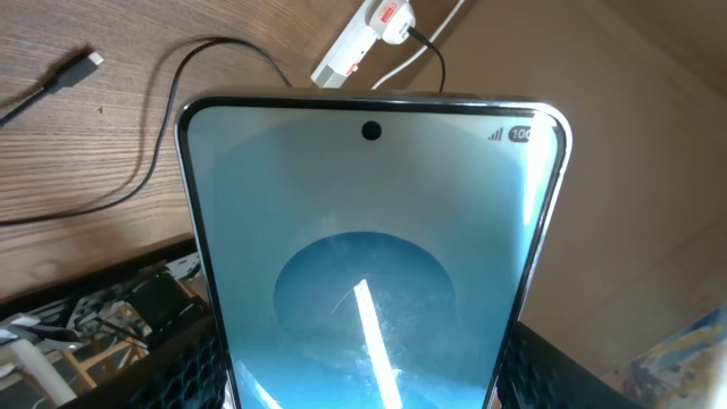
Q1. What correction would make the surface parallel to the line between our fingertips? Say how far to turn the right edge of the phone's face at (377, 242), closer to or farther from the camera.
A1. turn it farther from the camera by 2°

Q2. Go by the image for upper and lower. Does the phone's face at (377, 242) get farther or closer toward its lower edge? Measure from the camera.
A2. farther

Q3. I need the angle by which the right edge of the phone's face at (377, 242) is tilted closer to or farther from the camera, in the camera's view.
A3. 0°

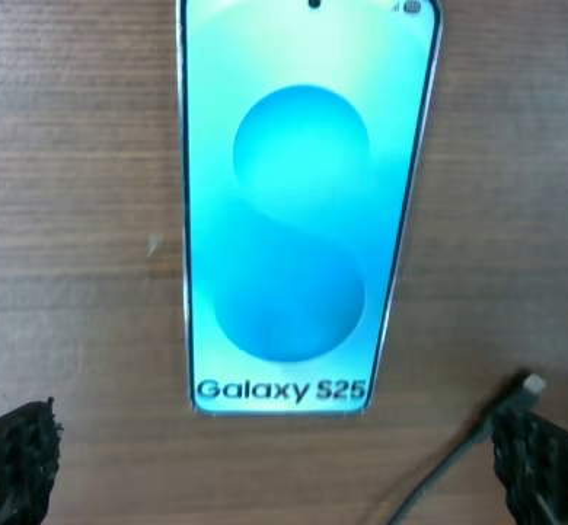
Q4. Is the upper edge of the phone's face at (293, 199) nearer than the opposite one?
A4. yes

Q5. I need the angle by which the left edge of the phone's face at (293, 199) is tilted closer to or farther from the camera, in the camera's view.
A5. closer by 7°

